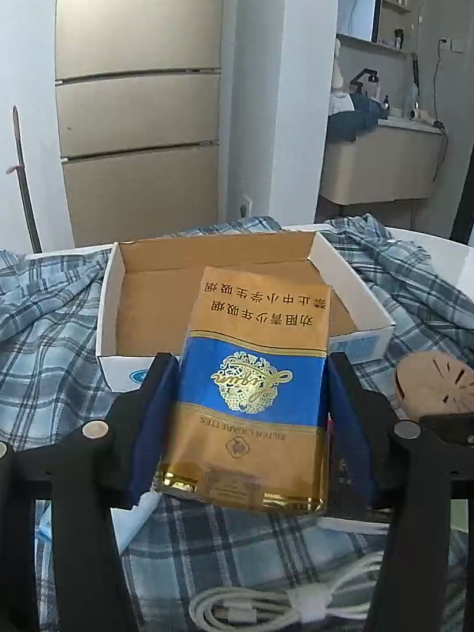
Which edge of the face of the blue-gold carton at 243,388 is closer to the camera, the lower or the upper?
The lower edge
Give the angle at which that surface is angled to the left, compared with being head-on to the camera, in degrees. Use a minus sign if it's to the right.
-4
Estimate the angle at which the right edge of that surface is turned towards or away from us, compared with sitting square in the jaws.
4 degrees away from us
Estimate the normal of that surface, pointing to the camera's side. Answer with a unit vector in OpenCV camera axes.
x=0.05, y=-0.56, z=-0.83
